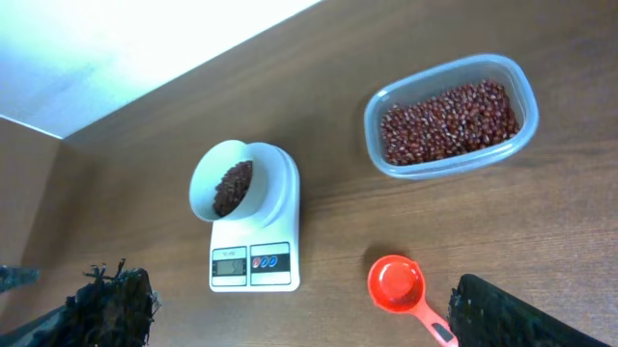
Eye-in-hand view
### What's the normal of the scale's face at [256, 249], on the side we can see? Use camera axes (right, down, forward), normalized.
(-0.48, -0.22, -0.85)

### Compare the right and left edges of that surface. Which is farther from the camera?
The left edge

